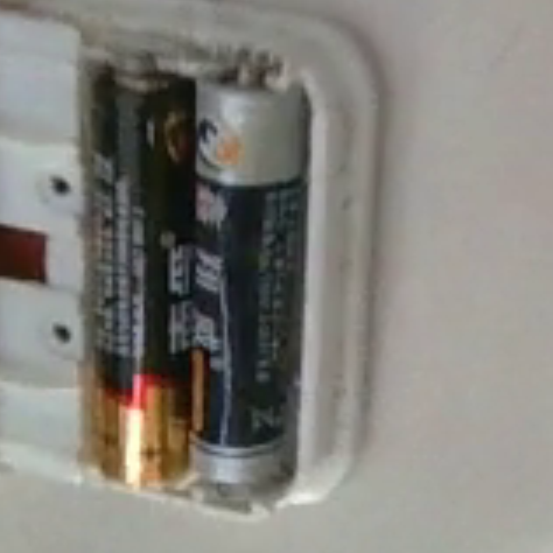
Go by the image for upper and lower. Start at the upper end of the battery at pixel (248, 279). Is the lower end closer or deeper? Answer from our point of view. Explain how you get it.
Ends: lower (238, 492); upper (258, 72)
Axis, upper to lower (right, down, forward): (-0.04, 0.95, 0.30)
Result: Deeper.
